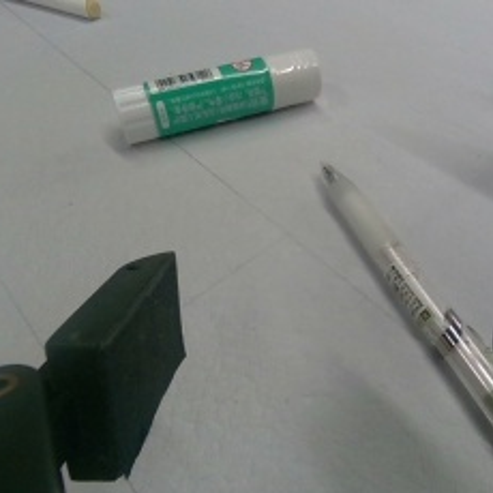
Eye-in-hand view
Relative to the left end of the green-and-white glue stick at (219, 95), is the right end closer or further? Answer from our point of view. further
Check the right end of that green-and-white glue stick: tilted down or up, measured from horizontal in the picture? up
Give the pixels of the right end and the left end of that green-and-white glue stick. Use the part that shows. (321, 73) and (114, 119)
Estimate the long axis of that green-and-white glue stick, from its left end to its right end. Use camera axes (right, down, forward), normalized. (0.94, -0.30, 0.16)
